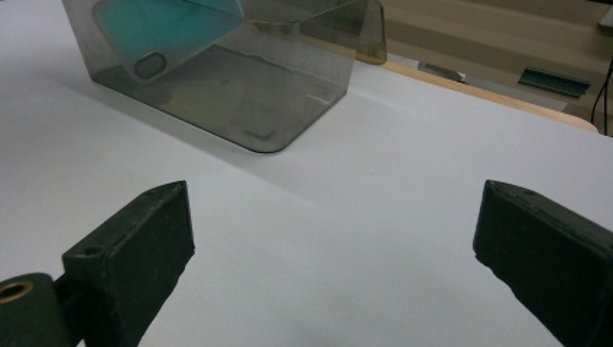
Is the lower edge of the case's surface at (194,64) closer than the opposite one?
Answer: no
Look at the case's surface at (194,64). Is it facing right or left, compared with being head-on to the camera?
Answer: left
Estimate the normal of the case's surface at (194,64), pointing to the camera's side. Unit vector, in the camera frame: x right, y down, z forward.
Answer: [-0.46, 0.53, -0.71]
